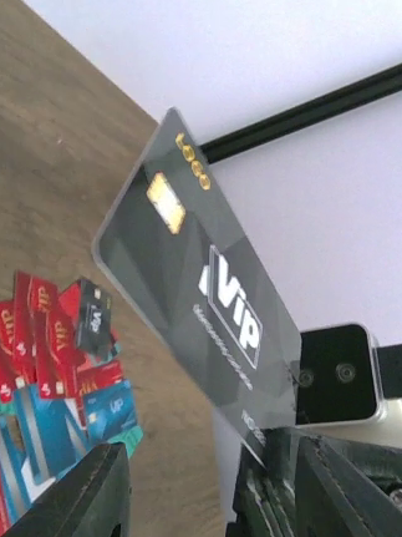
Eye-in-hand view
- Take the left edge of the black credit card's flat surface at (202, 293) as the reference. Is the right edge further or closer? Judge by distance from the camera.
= further
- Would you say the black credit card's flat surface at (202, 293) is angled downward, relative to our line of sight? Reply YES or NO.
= NO
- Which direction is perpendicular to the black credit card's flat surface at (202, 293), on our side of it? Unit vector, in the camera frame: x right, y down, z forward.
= [0.85, -0.20, -0.49]
